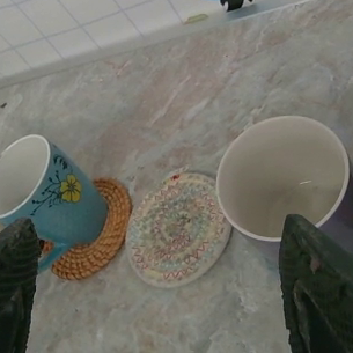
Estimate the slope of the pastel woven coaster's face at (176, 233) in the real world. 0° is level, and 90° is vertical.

1°.

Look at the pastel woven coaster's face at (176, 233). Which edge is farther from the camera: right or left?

The left edge.

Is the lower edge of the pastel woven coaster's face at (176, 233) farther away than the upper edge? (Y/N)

N

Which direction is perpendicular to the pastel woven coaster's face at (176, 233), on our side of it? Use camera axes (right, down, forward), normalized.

[-0.49, -0.46, -0.74]

